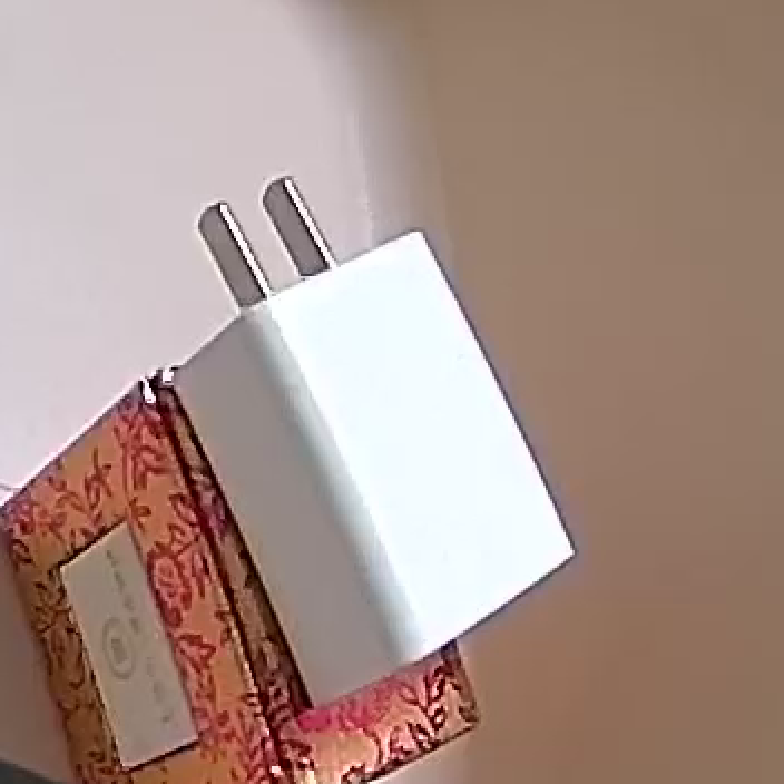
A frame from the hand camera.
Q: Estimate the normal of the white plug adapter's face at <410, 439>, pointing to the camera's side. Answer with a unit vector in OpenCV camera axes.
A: [0.51, -0.36, -0.78]
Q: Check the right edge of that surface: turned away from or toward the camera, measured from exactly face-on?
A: Away.
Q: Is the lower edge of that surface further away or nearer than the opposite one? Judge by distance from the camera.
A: Nearer.
